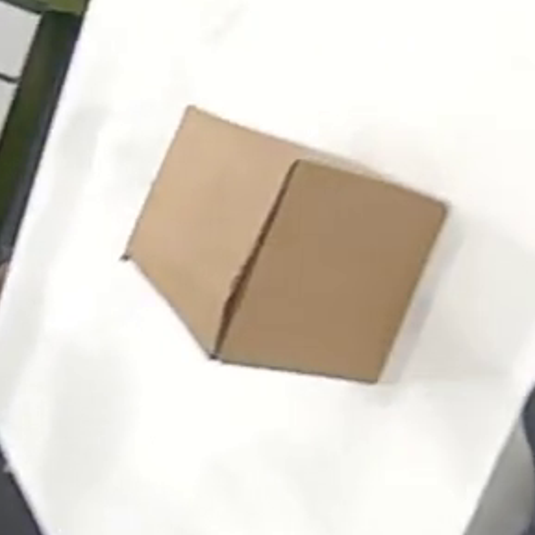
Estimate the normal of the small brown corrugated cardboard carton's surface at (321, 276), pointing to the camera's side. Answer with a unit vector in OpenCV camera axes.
x=0.49, y=0.37, z=-0.79
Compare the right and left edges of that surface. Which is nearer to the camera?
Left.
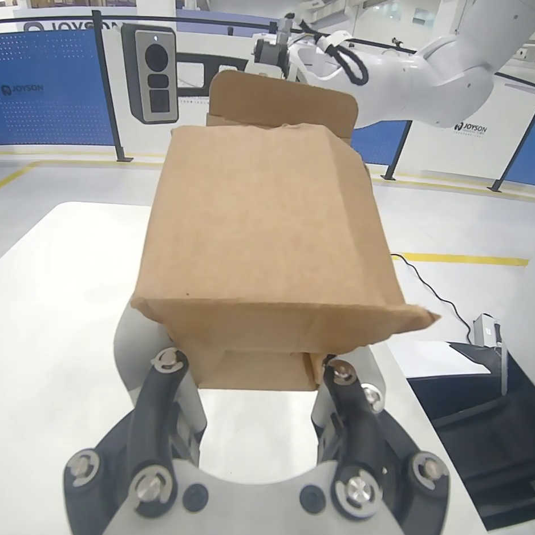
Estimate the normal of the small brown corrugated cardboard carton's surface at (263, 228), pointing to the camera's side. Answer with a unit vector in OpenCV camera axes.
x=0.05, y=-0.59, z=-0.80
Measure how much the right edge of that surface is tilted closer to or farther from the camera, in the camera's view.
Farther by 3°.
